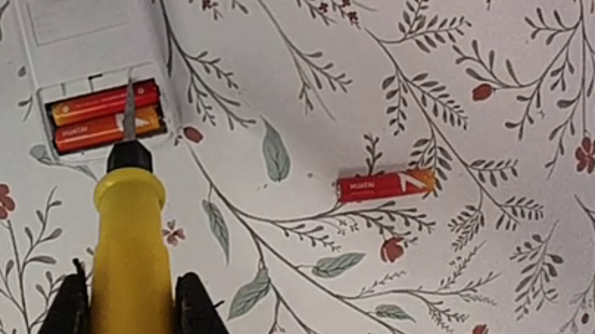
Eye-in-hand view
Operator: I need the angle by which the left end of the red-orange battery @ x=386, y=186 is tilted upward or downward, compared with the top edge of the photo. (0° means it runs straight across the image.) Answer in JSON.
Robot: {"direction": "down", "degrees": 7}
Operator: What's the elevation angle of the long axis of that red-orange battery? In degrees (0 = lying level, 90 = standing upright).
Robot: 1°
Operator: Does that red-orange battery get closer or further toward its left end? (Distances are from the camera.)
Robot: closer
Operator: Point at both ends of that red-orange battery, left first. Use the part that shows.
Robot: x=338, y=191 and x=434, y=179
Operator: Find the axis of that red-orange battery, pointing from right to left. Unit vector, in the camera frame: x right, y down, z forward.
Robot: x=-0.99, y=0.06, z=-0.15
